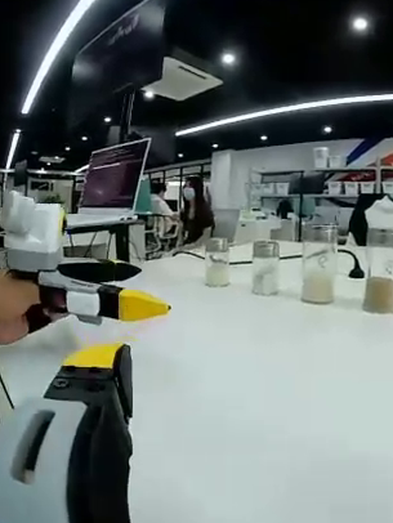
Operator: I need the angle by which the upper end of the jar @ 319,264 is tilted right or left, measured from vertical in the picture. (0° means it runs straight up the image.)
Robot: 1° right
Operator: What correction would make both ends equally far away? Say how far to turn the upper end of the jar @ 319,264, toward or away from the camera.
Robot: turn it 10° away from the camera
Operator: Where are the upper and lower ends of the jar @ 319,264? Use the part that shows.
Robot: 319,225 and 318,303
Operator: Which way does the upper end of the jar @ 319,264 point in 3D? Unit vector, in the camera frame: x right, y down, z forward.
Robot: [-0.03, -0.99, -0.16]
